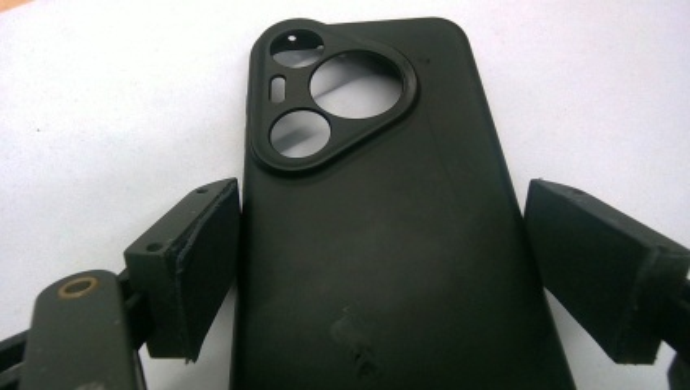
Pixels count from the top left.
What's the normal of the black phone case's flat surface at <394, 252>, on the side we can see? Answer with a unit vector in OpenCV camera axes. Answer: (-0.03, -0.39, -0.92)
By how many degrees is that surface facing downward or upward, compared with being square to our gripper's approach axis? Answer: 41 degrees upward
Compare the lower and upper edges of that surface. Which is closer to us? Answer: the lower edge
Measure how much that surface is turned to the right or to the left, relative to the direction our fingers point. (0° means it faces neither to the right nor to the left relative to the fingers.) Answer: 2 degrees to the left
